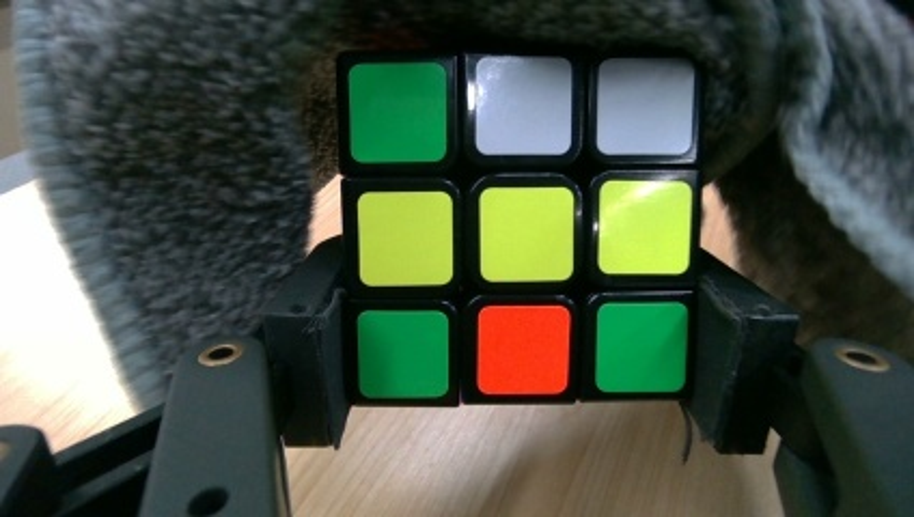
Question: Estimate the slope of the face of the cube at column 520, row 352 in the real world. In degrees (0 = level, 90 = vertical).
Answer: 58°

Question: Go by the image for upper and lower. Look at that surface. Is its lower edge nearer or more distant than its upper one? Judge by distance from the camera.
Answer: more distant

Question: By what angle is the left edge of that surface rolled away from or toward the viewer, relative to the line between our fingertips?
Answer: away by 2°

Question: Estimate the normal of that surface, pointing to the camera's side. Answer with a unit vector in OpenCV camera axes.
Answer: [-0.03, 0.16, -0.99]

